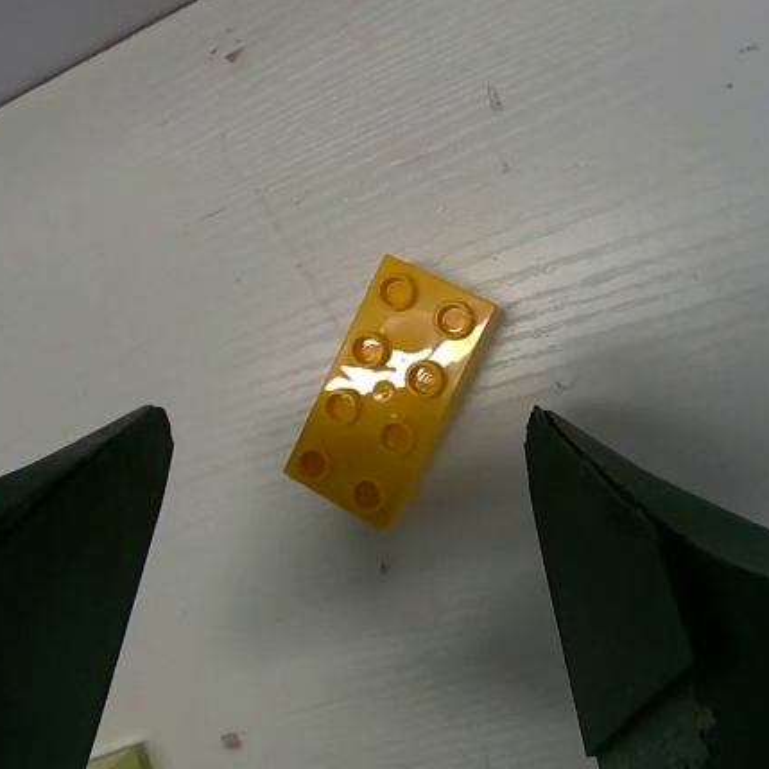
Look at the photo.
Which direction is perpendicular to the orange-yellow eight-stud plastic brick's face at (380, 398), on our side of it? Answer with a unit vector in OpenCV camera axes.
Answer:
(-0.24, 0.05, -0.97)
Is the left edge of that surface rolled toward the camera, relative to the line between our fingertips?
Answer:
no
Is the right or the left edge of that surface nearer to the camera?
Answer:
the right edge
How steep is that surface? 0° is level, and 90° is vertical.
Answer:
2°
